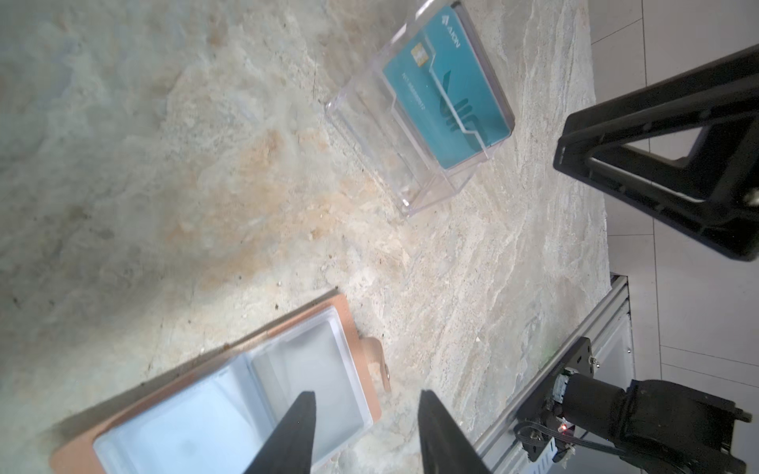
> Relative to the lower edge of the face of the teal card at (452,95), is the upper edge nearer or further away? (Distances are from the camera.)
Nearer.
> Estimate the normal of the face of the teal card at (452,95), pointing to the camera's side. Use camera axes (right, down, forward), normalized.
x=-0.30, y=0.64, z=-0.71
